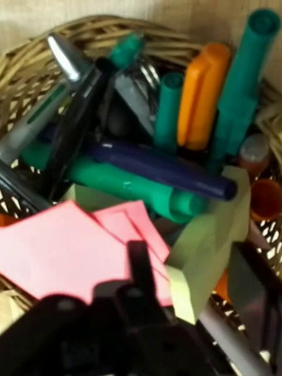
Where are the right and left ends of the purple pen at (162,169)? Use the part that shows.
(235,195) and (90,143)

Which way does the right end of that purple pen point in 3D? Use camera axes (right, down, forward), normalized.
(0.63, 0.27, -0.73)

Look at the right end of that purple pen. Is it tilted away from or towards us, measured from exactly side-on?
towards

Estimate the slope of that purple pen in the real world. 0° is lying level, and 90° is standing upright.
33°

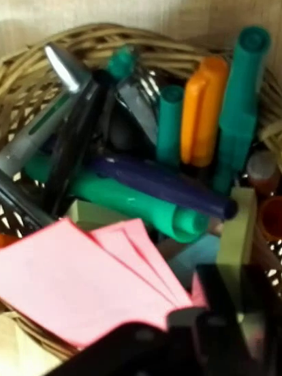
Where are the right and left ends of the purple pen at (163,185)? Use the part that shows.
(236,213) and (91,156)

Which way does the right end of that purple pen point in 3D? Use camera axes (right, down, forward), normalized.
(0.66, 0.27, -0.70)

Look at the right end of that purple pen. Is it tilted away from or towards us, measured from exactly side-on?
towards

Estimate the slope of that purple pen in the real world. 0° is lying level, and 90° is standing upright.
27°

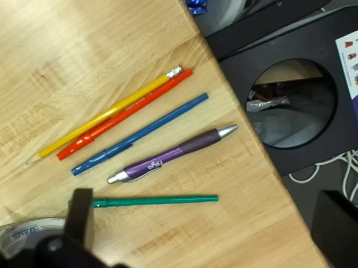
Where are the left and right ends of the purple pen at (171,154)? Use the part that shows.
(108,183) and (237,124)

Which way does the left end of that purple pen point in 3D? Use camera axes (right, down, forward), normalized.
(-0.91, 0.42, 0.00)

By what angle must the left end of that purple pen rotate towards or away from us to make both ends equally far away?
turn it towards us by 2°

